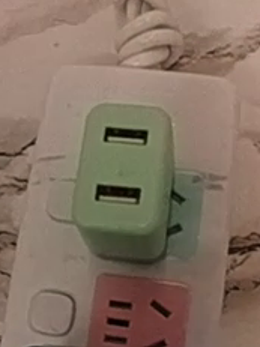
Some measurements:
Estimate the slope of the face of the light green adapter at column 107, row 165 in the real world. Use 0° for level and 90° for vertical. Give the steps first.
Normal (right, down, forward): (-0.05, -0.30, -0.95)
Up: (-0.05, -0.34, -0.94)
Result: 2 deg
